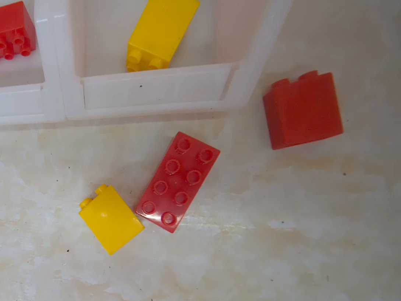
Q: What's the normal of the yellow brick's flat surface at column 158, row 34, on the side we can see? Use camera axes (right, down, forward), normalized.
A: x=0.30, y=-0.13, z=-0.94
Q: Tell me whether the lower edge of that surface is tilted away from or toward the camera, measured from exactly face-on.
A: Toward
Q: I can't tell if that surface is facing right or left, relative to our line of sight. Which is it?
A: Right
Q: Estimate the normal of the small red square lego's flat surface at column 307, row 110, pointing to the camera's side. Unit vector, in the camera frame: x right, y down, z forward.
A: x=0.25, y=-0.17, z=-0.95
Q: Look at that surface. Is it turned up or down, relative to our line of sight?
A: Up
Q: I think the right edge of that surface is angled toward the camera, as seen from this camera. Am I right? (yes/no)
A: No
